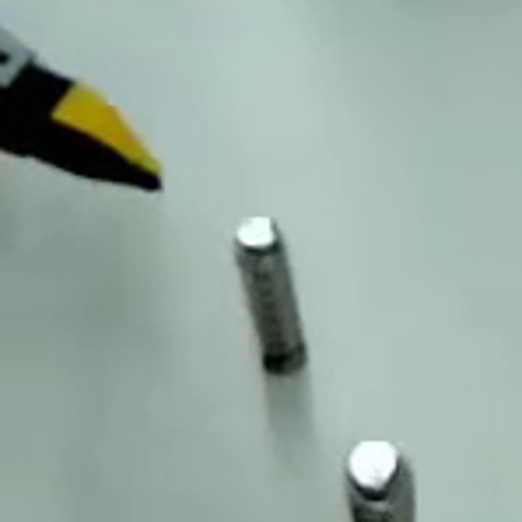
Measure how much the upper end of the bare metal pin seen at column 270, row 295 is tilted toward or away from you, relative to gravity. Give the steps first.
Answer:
Ends: upper column 252, row 218; lower column 289, row 371
Axis, lower to upper (right, down, forward): [-0.17, -0.72, -0.67]
Up: [-0.15, -0.71, -0.68]
Result: 1° away from me
